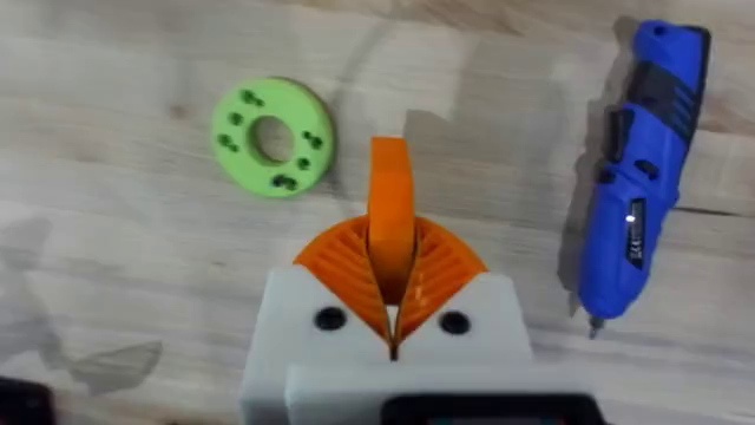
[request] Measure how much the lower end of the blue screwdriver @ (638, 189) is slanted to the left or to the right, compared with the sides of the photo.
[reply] 17 degrees to the left
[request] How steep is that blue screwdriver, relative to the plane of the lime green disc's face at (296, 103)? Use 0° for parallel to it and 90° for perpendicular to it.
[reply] 4 degrees
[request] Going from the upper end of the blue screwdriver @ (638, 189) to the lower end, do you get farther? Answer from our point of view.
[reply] yes
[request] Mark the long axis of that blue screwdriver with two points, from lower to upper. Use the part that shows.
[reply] (593, 338) and (687, 21)
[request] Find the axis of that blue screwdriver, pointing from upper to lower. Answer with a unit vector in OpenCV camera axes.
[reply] x=-0.12, y=0.95, z=0.29
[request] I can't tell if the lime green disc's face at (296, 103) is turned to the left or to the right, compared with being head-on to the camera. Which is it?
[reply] to the left
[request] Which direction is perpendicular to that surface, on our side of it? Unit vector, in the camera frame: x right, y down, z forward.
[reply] x=-0.10, y=0.34, z=-0.94
